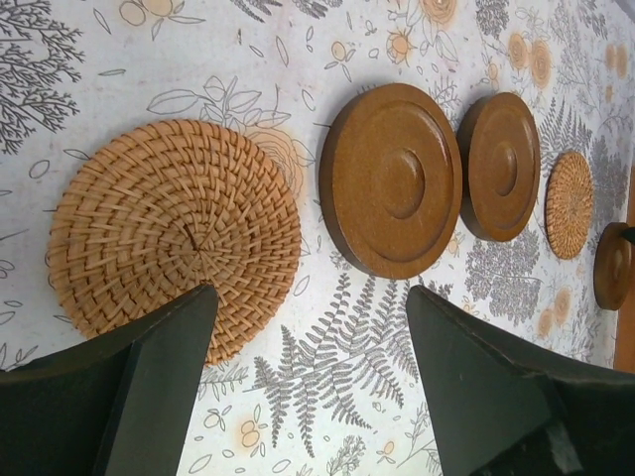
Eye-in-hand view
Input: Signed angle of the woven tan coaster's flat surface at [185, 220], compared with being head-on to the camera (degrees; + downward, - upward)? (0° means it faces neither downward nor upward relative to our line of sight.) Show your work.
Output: Normal (right, down, forward): x=0.58, y=0.09, z=-0.81
Result: 3
